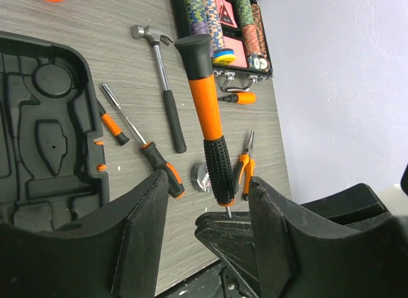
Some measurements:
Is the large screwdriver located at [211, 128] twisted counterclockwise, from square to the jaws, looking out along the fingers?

yes

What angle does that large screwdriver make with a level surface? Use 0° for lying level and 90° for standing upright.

20°

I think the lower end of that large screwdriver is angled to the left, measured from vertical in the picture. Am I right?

no

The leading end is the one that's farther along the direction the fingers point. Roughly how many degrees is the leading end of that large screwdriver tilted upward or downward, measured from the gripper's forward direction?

73° upward

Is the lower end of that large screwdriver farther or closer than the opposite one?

farther

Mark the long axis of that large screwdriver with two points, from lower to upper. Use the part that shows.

[228, 217] and [193, 35]

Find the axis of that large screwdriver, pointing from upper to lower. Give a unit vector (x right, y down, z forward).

x=0.19, y=0.83, z=0.52

